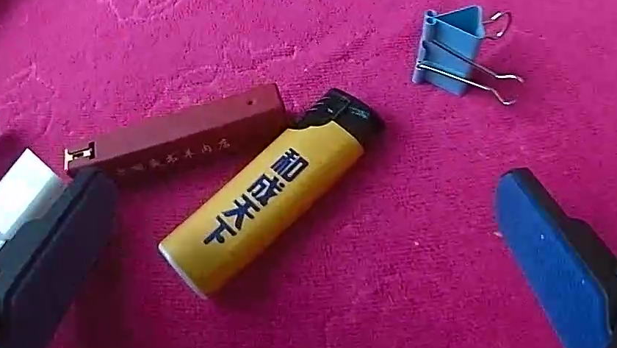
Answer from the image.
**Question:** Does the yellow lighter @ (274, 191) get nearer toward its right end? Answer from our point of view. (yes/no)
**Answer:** No

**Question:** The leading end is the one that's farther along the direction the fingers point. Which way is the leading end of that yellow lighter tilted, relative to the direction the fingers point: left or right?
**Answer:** Right

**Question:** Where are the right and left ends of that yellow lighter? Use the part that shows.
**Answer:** (365, 100) and (181, 278)

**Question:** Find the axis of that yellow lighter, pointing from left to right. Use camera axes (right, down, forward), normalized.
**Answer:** (0.68, -0.69, 0.25)

